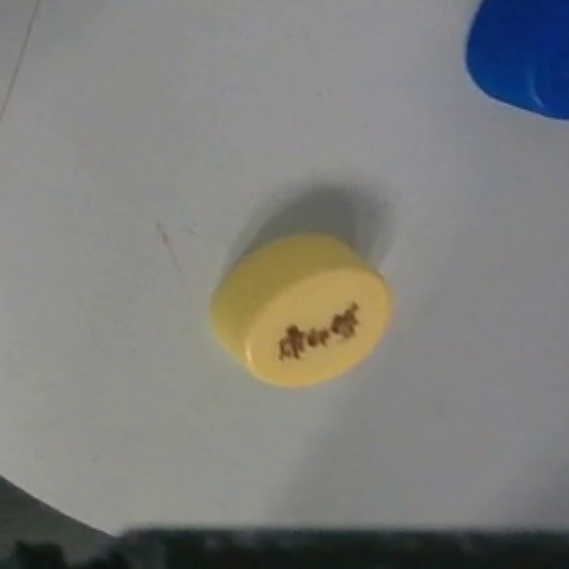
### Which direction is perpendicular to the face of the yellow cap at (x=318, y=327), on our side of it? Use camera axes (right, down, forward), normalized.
x=0.48, y=0.50, z=-0.72

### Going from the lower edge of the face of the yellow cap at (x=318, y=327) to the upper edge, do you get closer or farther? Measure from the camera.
closer

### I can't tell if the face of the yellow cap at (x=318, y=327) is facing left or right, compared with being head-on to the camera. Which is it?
right

